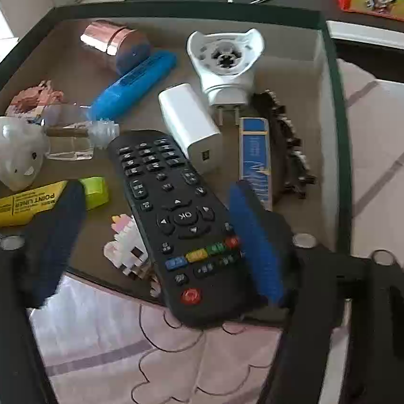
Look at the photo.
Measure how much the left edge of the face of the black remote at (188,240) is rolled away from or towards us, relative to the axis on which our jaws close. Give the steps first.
Normal (right, down, forward): x=-0.03, y=-0.73, z=-0.68
Line between the fingertips: x=0.99, y=-0.02, z=0.16
Result: 7 deg away
